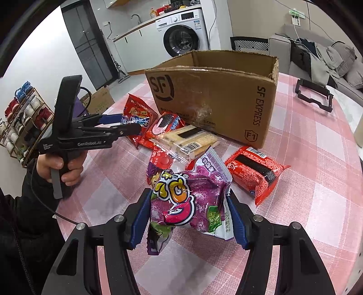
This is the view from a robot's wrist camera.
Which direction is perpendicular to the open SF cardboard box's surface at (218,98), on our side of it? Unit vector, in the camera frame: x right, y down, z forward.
(-0.61, 0.66, -0.45)
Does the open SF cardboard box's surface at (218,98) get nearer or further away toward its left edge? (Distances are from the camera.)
Further away
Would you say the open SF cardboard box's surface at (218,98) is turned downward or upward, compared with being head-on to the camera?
Down
